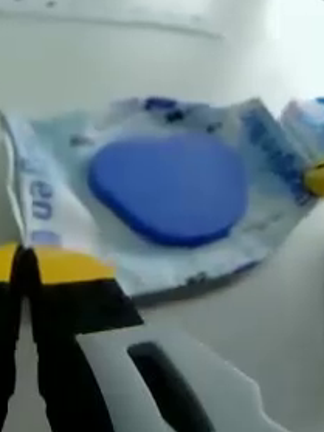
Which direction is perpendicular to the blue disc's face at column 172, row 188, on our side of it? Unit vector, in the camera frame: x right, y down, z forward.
[0.43, -0.50, -0.75]

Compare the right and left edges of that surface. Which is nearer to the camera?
the left edge

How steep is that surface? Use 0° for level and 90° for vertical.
2 degrees

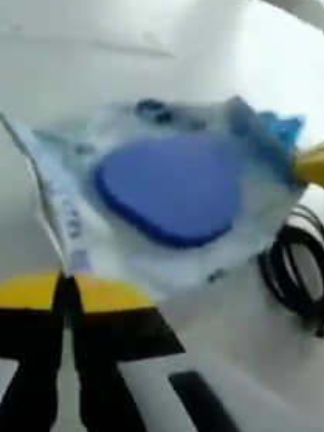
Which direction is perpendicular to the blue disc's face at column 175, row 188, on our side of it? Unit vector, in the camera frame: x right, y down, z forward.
[0.46, -0.49, -0.74]

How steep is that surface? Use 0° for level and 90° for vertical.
1 degree

